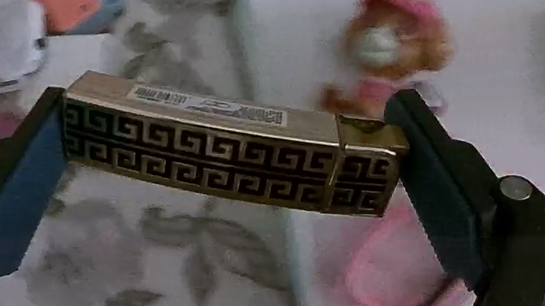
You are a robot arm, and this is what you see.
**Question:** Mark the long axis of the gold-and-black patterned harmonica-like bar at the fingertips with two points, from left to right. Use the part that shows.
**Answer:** (61,109) and (403,175)

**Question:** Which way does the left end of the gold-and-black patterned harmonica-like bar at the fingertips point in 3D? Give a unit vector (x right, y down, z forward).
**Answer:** [-0.98, -0.18, -0.02]

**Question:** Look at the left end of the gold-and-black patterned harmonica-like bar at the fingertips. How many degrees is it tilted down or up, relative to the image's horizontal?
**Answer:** 11 degrees up

